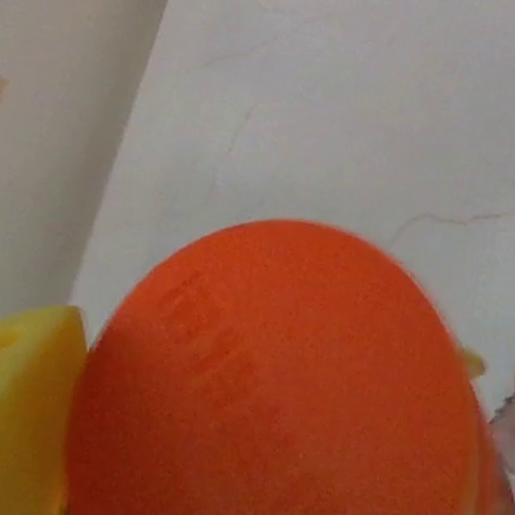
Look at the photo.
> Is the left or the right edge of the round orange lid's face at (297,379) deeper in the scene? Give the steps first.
Normal (right, down, forward): (-0.33, -0.34, -0.88)
Result: Left.
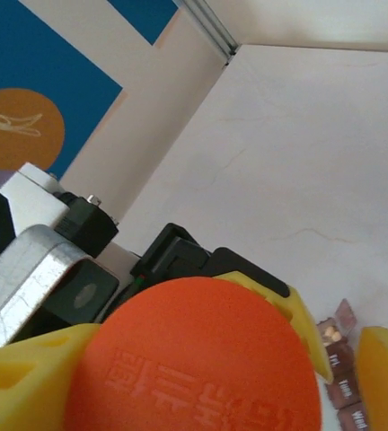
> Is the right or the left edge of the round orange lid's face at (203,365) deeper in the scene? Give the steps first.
Normal (right, down, forward): (-0.18, -0.50, -0.85)
Result: Left.
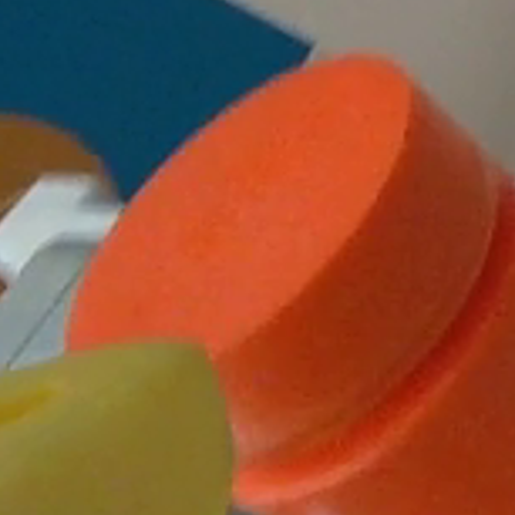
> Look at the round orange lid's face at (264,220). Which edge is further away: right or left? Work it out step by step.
Normal (right, down, forward): (-0.64, -0.57, -0.52)
Result: Left.
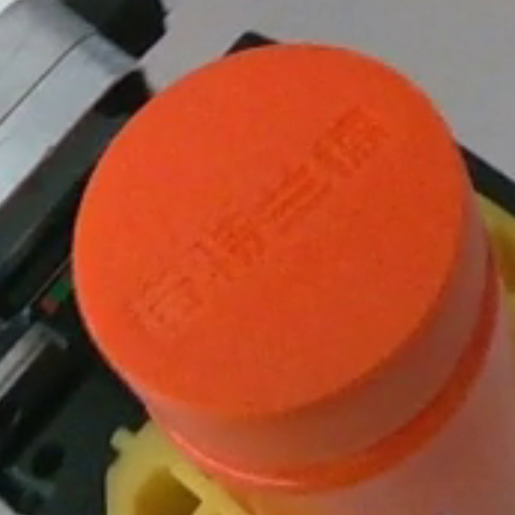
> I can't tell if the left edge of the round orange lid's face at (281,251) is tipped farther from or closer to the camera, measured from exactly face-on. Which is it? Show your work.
Normal (right, down, forward): (-0.20, -0.41, -0.89)
Result: Farther.
